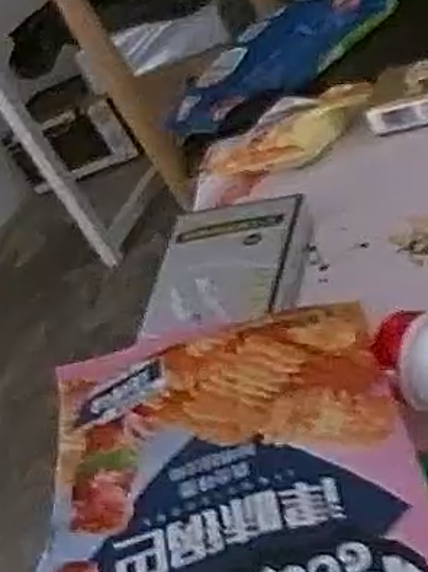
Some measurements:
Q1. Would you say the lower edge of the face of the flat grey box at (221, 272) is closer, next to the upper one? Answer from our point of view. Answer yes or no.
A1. yes

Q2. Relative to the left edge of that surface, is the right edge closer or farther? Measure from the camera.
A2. closer

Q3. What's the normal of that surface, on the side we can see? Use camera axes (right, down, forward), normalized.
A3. [-0.37, -0.76, -0.53]

